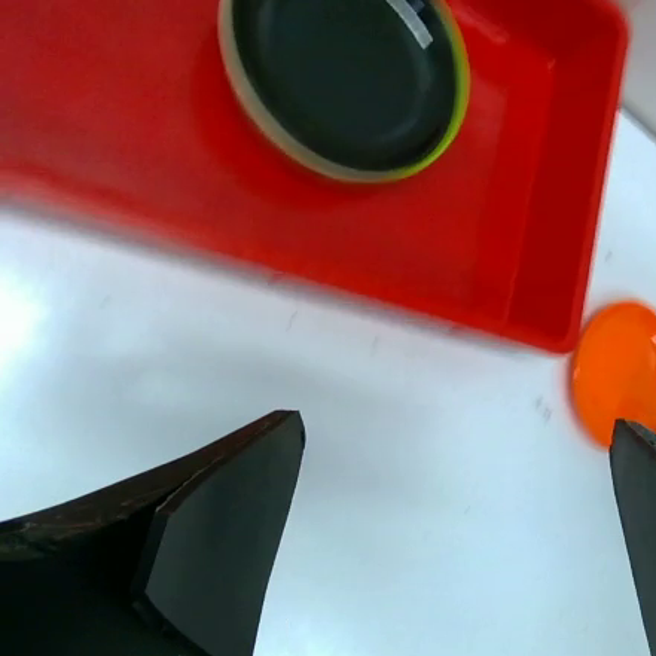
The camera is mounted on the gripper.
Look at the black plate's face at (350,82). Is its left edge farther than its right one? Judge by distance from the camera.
no

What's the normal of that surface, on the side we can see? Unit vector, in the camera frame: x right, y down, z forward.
(0.31, 0.00, -0.95)

